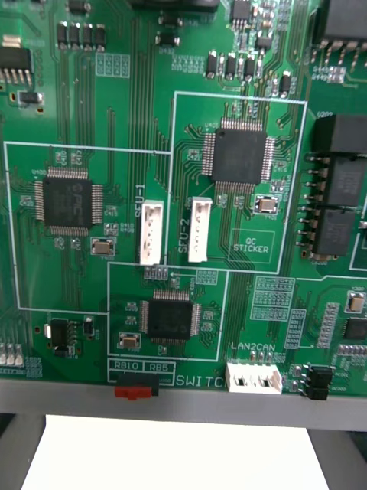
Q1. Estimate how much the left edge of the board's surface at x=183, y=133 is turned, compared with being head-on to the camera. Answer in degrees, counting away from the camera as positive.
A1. -1

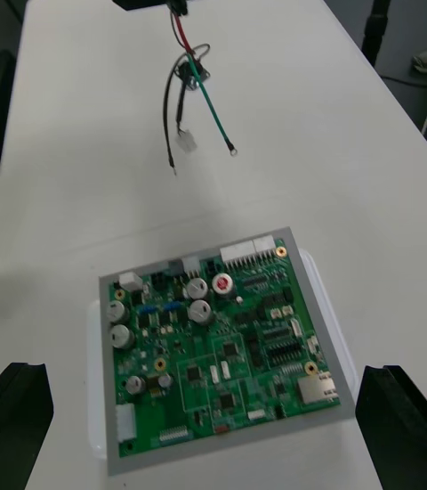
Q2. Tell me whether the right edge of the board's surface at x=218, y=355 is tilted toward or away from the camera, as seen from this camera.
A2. Toward the camera

